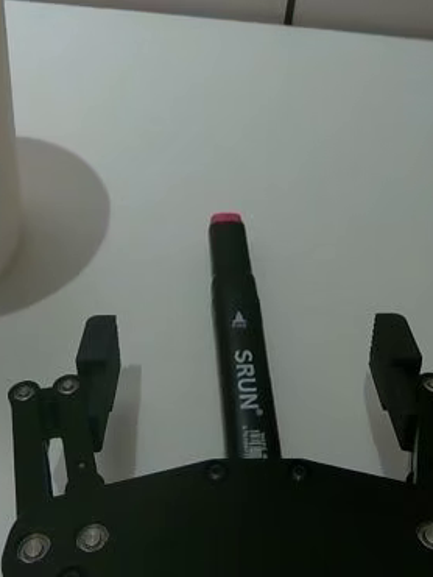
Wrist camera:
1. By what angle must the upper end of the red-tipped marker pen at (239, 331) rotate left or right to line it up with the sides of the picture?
Turn it right by 5°
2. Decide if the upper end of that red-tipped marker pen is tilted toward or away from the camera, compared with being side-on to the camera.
Away from the camera
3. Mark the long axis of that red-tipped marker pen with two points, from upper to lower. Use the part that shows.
(228, 211) and (251, 460)
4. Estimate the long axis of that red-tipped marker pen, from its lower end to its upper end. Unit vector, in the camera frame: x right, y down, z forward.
(-0.05, -0.80, 0.59)
